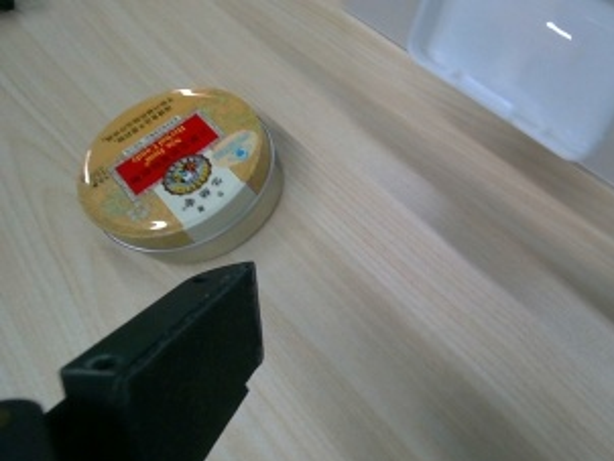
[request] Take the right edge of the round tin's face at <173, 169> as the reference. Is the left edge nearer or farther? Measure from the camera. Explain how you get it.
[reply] Normal (right, down, forward): x=-0.30, y=-0.46, z=-0.83
Result: Farther.
